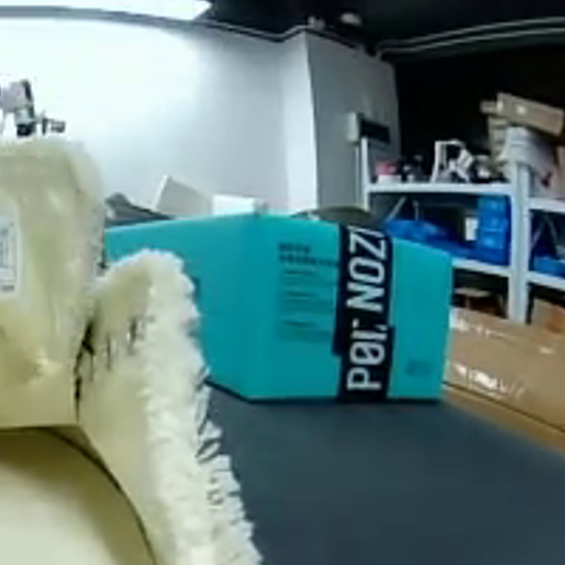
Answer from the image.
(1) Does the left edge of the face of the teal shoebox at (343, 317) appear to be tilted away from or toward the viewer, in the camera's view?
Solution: Toward
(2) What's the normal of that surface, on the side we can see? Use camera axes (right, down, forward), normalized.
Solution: x=0.56, y=0.06, z=-0.82
